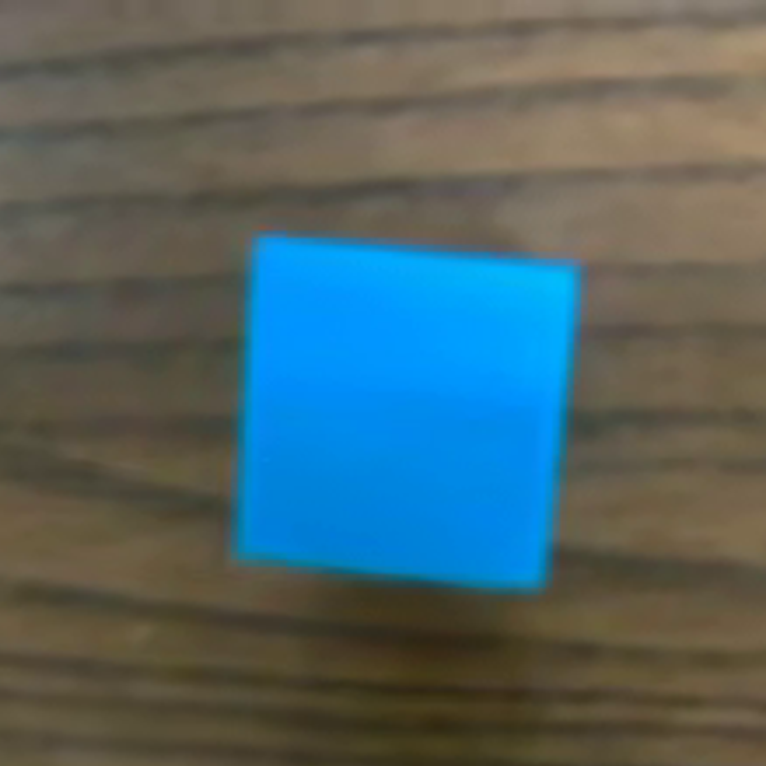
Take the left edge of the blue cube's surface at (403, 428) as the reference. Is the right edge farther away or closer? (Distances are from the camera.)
closer
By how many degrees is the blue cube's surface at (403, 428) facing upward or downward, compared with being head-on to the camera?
up by 3°
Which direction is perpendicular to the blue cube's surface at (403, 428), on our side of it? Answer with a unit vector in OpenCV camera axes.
x=-0.17, y=-0.09, z=-0.98
